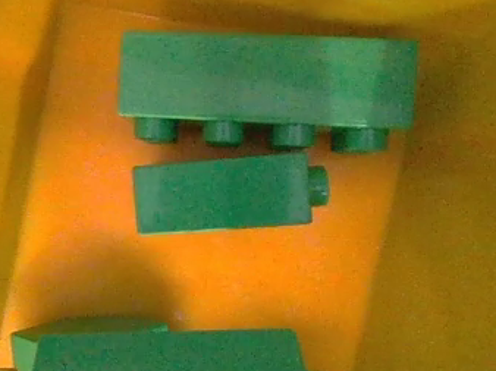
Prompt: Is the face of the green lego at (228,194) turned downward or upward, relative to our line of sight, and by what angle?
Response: 3° down

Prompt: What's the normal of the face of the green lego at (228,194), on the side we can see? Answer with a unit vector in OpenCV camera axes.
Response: x=0.02, y=0.03, z=-1.00

